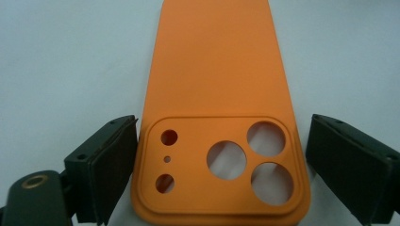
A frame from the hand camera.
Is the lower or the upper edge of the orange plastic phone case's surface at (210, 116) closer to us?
lower
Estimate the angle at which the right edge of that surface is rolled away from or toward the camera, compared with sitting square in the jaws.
2 deg toward
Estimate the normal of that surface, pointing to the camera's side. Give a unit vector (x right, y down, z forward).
(-0.04, -0.48, -0.87)
